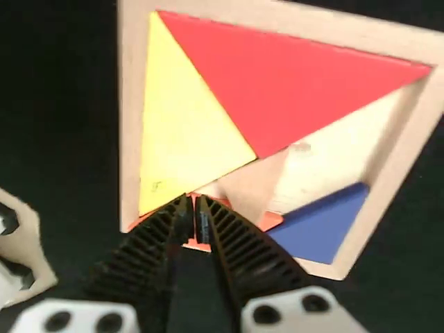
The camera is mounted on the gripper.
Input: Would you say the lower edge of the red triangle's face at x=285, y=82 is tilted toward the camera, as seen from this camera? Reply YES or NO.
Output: NO
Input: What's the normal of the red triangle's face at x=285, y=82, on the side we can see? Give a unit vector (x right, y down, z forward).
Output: (-0.07, 0.50, -0.86)
